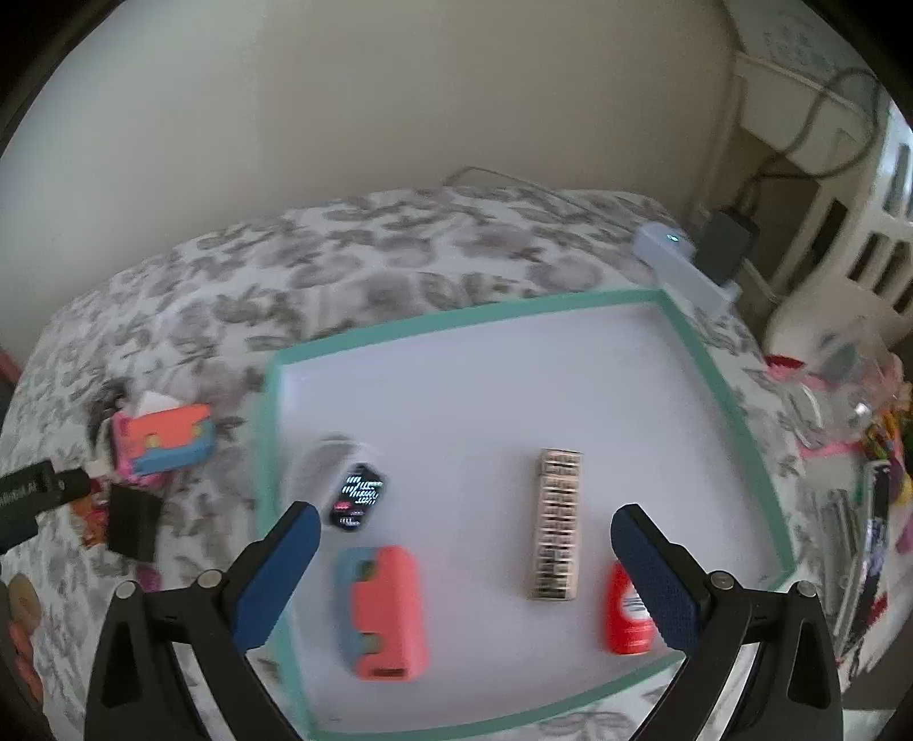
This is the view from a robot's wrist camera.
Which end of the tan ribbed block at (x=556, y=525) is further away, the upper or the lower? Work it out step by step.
Ends: upper (x=555, y=448); lower (x=554, y=601)
Axis, lower to upper (right, down, forward): [0.09, -0.82, 0.57]
Result: upper
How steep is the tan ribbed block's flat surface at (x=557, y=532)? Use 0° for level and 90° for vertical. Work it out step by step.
Normal (right, down, forward): [-0.02, -0.56, -0.82]
Up: [-0.03, -0.57, -0.82]
Result: 1 deg
